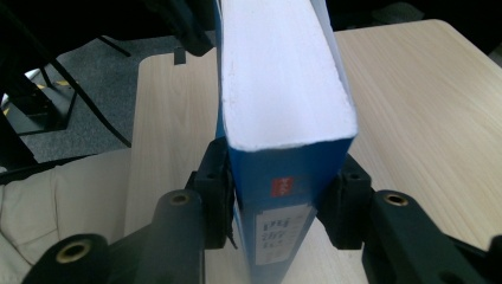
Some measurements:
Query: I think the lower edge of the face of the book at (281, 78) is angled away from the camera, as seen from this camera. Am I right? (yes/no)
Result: no
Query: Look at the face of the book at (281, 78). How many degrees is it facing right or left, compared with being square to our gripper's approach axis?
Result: 1° right
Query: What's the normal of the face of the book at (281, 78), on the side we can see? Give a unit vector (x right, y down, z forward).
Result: (0.02, -0.40, -0.92)
